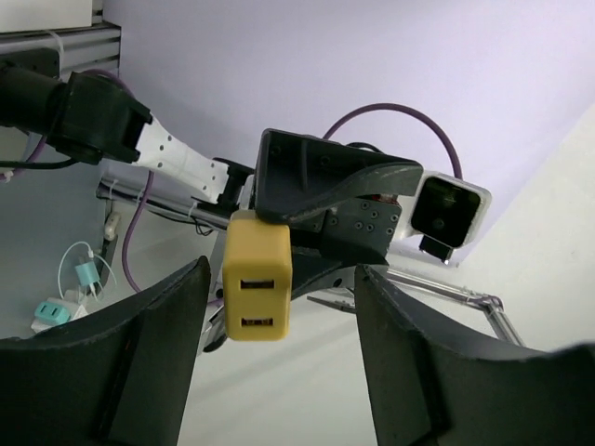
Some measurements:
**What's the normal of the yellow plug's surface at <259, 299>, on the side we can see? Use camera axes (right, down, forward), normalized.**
[0.07, 0.44, -0.90]

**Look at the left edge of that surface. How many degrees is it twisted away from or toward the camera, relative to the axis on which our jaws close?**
toward by 4 deg

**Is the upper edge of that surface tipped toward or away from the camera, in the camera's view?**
toward

